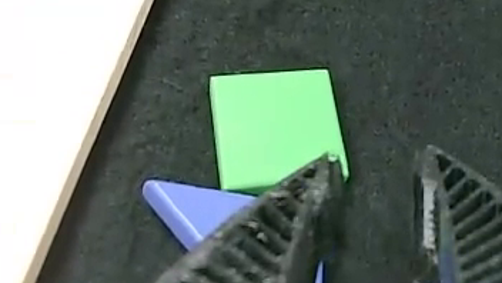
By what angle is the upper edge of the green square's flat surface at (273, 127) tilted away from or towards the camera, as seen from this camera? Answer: 25 deg away from the camera
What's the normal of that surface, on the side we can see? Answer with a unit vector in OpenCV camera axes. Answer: x=0.06, y=-0.41, z=-0.91
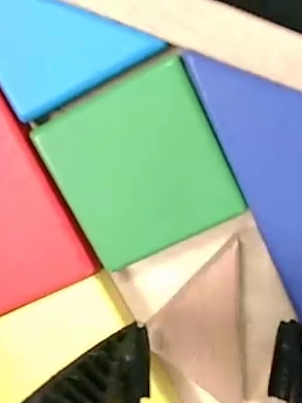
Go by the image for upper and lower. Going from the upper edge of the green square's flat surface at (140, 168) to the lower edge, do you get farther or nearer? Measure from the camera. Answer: farther
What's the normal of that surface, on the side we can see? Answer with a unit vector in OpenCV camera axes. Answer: x=-0.11, y=0.21, z=-0.97
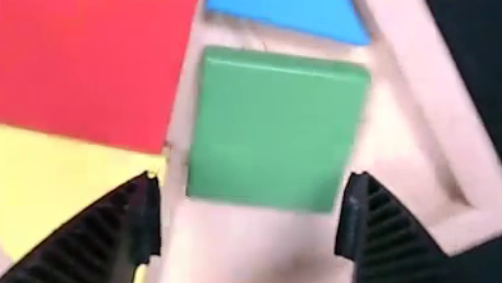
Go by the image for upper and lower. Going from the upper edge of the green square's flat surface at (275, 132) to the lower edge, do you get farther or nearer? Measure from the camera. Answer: farther
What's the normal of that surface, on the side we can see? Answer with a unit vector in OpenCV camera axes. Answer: x=0.07, y=0.47, z=-0.88
